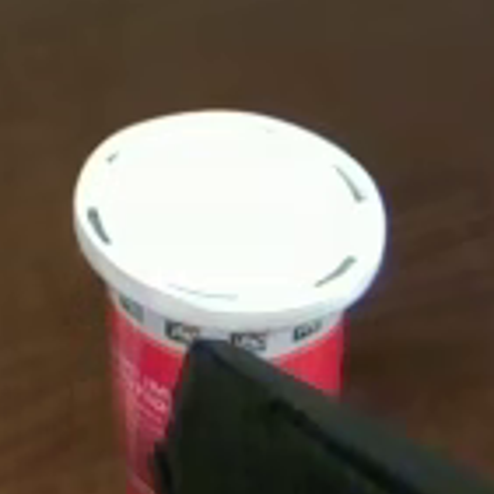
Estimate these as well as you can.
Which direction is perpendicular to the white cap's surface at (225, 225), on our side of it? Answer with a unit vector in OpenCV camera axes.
(0.07, -0.58, -0.81)
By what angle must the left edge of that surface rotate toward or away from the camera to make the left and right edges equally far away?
Turn it 4° away from the camera
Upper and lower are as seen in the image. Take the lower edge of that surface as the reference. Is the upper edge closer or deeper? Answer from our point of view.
Deeper
